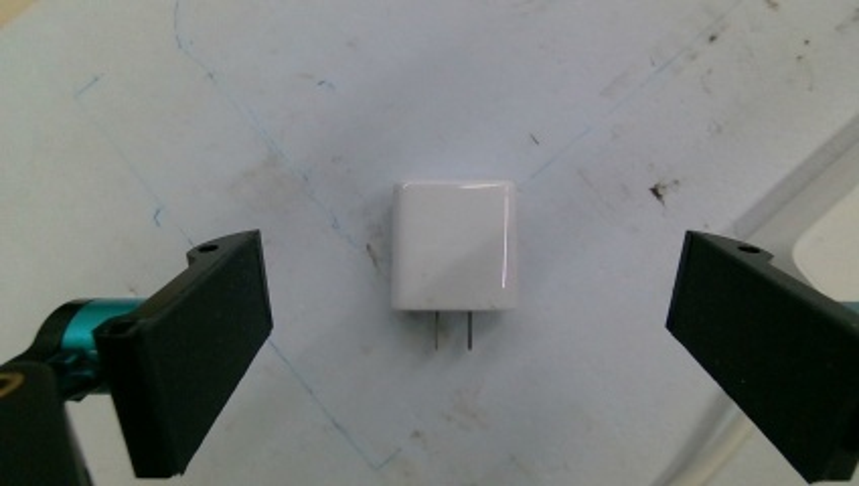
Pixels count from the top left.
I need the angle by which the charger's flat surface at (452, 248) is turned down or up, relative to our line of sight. 5° up
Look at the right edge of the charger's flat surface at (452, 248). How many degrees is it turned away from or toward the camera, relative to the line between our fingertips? 2° toward the camera
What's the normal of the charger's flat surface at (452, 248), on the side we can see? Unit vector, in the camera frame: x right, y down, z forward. [-0.04, -0.10, -0.99]
